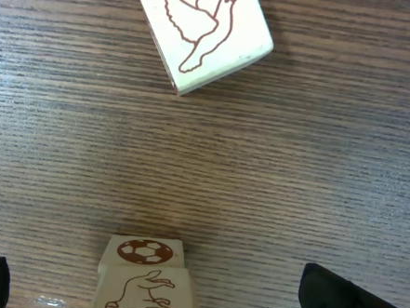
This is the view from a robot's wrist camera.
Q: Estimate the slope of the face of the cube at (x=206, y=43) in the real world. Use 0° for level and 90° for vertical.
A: 1°.
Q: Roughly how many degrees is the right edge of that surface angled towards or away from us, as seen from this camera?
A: Away by 6°.
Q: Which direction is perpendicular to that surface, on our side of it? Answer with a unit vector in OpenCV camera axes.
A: x=0.10, y=0.16, z=-0.98
